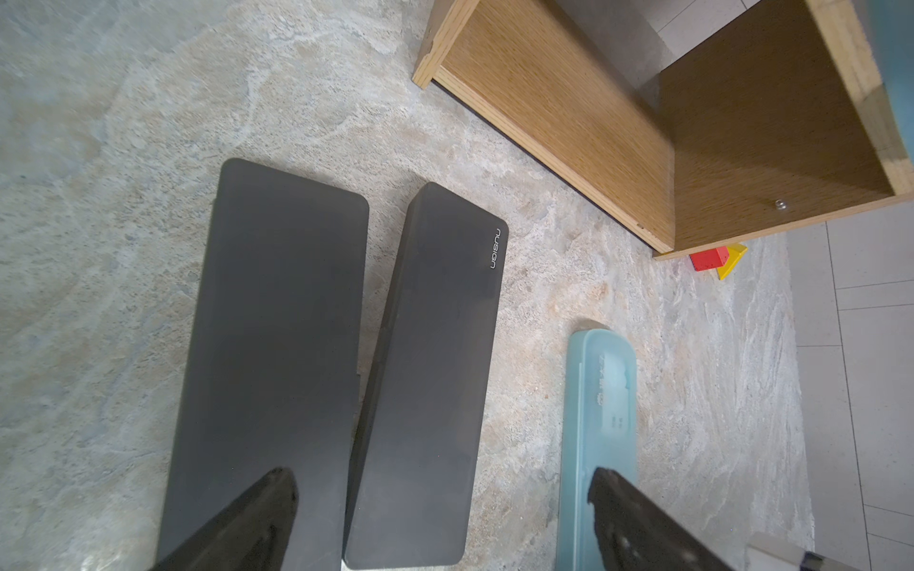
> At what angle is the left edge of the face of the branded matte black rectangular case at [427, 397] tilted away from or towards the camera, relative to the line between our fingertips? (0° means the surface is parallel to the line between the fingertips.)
27 deg towards
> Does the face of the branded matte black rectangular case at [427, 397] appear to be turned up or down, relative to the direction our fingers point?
up
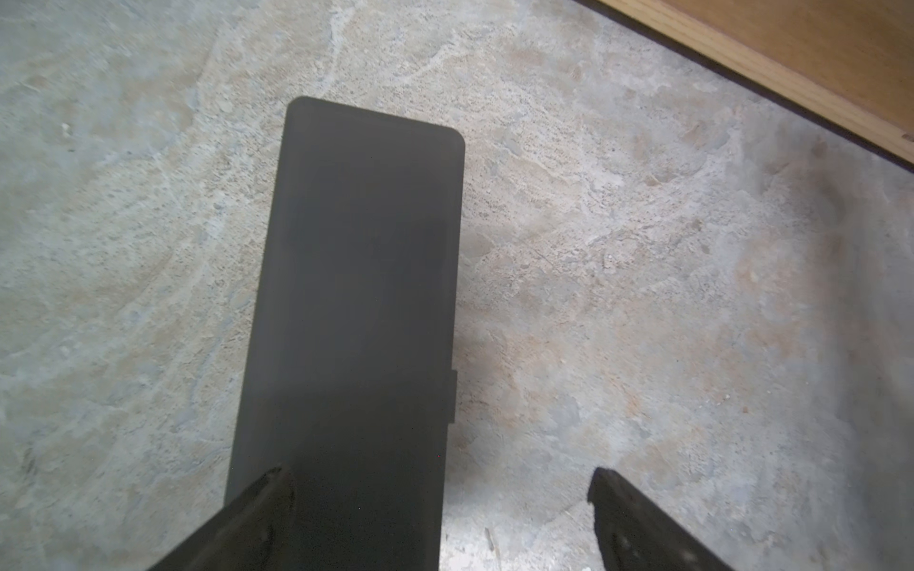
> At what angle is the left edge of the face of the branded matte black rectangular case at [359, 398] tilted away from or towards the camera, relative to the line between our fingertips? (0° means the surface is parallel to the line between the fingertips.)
12 deg towards
